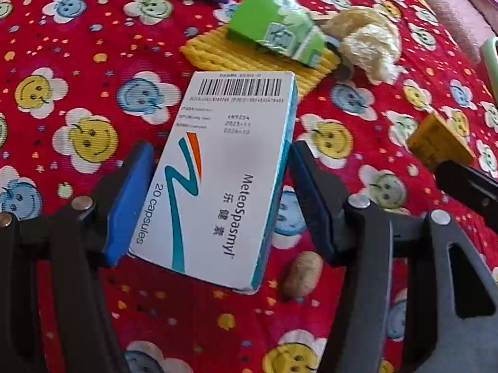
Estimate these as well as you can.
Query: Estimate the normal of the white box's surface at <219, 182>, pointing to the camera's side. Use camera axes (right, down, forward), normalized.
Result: (-0.22, -0.29, -0.93)
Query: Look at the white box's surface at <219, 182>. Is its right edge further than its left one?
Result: No
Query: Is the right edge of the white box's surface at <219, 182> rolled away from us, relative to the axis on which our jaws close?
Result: No
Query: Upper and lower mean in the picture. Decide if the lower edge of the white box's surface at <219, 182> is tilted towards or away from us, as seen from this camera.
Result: Towards
